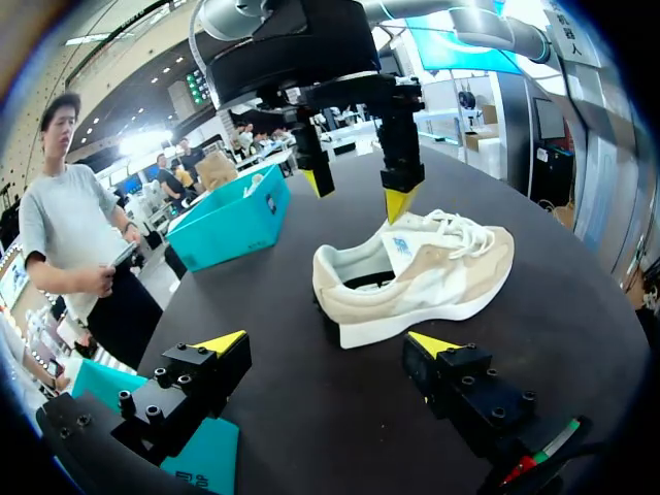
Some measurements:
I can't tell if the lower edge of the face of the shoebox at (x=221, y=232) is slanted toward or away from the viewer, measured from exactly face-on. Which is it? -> Away
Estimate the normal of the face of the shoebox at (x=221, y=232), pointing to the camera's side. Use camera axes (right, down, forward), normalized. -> [0.08, 0.57, -0.82]
